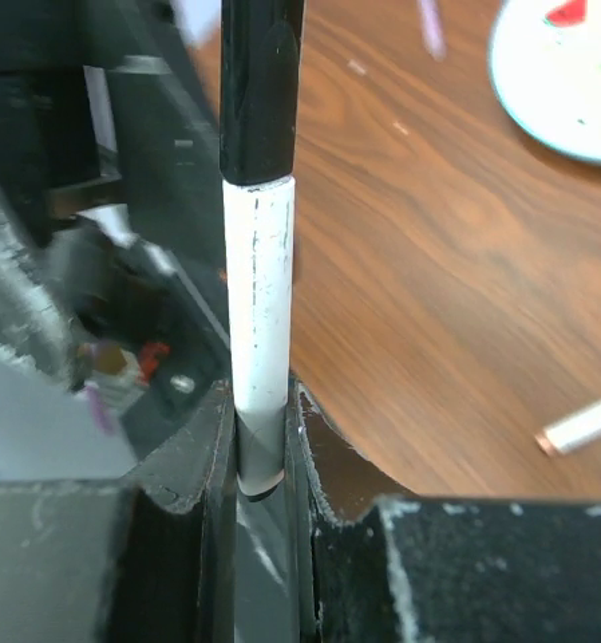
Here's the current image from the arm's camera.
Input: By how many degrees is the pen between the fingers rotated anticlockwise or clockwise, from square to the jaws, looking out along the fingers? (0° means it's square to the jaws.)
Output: 0 deg.
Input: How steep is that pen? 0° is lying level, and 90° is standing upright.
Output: 47 deg.
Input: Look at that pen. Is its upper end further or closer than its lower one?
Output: Closer.
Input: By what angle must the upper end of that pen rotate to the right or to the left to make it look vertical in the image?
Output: Turn it right by 1 deg.
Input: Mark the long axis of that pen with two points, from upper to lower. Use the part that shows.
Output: x=256, y=0 and x=263, y=496
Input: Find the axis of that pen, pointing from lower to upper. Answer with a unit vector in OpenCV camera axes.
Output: (0.04, -0.80, -0.60)
